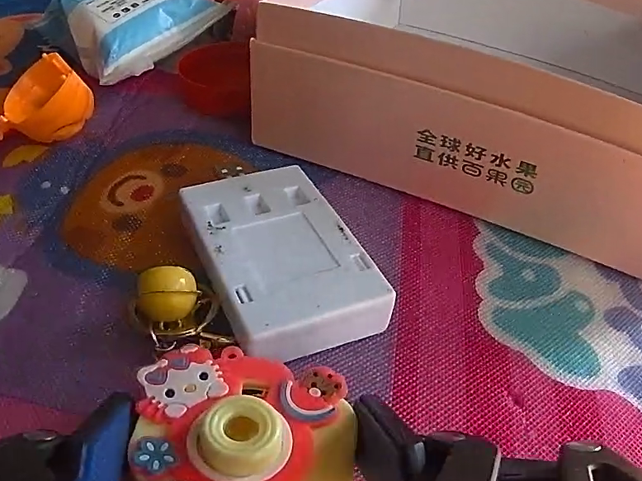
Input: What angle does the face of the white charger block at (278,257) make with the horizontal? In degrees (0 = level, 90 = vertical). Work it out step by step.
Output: Normal (right, down, forward): x=0.06, y=-0.76, z=-0.65
Up: x=0.07, y=-0.76, z=-0.65
Result: 0 deg
